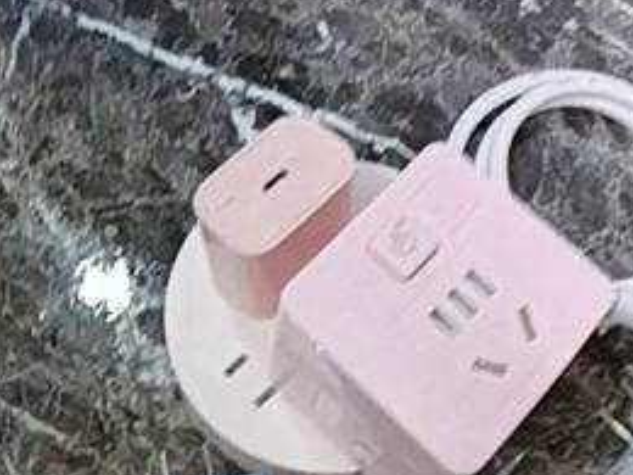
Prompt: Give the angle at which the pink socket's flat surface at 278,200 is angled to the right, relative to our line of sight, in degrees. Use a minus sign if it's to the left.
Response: 0

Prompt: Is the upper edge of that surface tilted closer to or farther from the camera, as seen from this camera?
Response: Farther from the camera

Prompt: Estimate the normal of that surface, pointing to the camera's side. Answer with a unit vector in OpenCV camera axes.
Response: (0.04, -0.46, -0.89)

